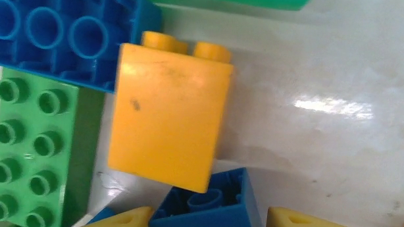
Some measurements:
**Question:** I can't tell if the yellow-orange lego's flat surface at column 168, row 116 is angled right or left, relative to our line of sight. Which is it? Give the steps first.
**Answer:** Normal (right, down, forward): (-0.16, 0.14, -0.98)
Result: Left

